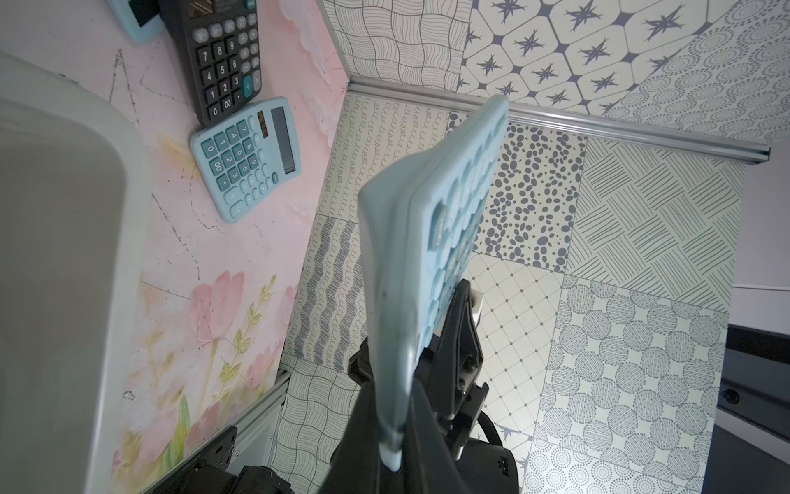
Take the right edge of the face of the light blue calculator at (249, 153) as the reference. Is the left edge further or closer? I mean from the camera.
closer

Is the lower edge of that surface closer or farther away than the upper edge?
farther away

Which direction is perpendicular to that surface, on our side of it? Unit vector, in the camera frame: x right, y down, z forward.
[0.93, 0.32, -0.20]

